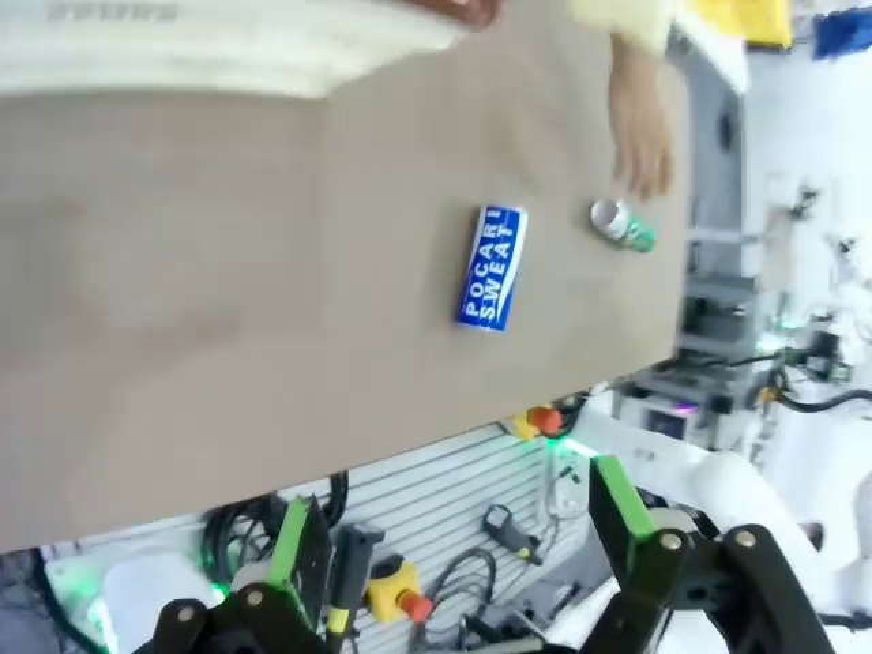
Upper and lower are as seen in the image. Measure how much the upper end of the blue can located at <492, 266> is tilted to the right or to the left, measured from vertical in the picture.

14 degrees to the right

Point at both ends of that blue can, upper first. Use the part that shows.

<507, 204> and <477, 328>

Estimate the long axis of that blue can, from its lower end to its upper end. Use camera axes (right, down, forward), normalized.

(0.23, -0.97, -0.05)

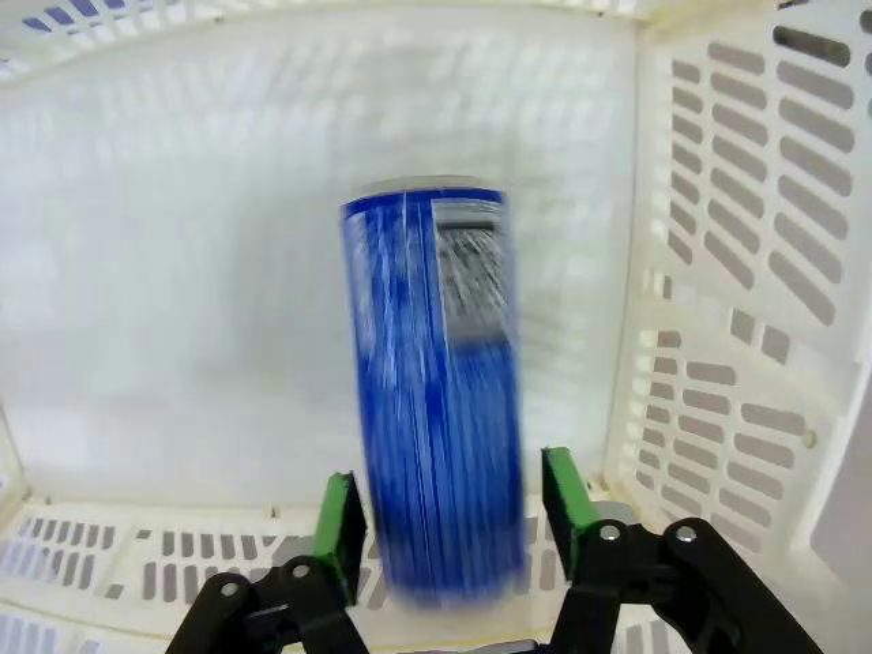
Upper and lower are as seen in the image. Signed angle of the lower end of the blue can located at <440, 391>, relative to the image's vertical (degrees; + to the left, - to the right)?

-4

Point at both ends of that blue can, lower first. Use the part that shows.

<453, 602> and <427, 180>

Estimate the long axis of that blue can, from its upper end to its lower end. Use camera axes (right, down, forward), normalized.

(0.06, 1.00, 0.03)

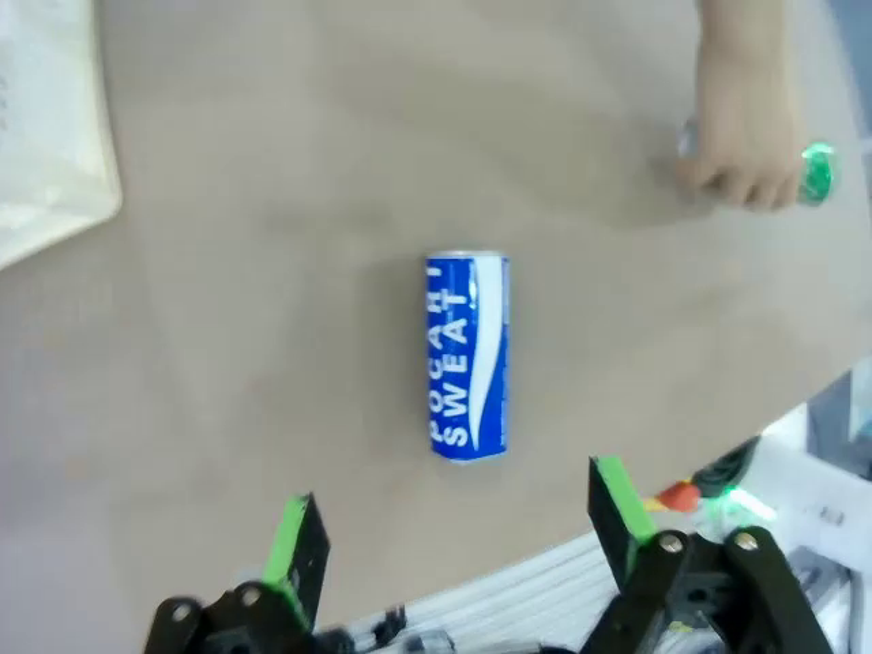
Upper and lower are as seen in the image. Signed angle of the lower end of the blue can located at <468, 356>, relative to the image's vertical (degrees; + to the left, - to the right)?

0

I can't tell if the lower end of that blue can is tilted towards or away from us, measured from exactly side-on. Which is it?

Away from us

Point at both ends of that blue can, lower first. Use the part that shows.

<468, 461> and <469, 251>

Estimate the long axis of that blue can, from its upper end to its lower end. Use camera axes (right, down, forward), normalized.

(0.01, 0.99, 0.15)

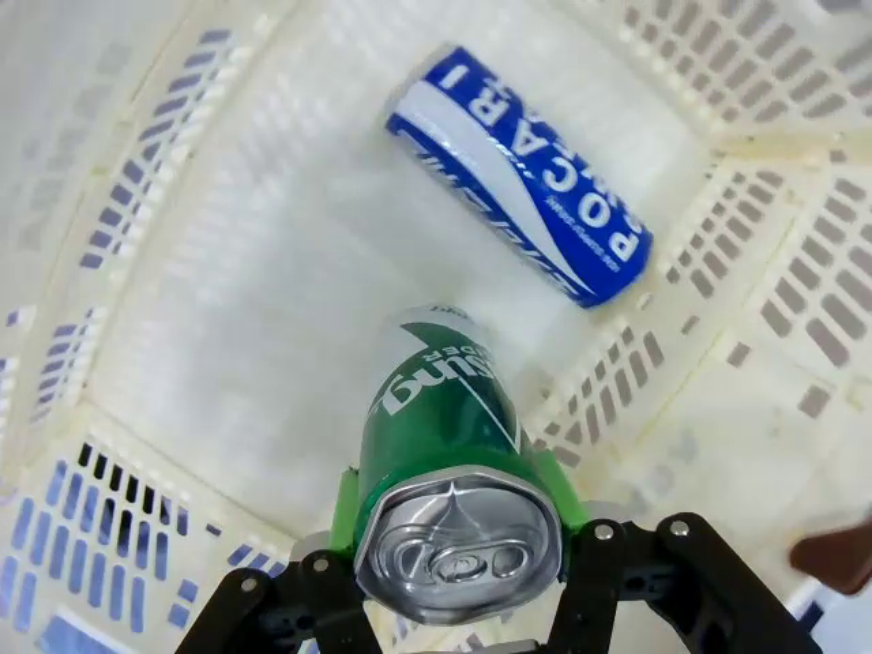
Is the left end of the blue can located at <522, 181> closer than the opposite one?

Yes

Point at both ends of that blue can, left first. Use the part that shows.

<412, 81> and <625, 289>

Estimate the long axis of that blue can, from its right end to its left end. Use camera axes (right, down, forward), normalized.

(-0.74, -0.63, -0.24)

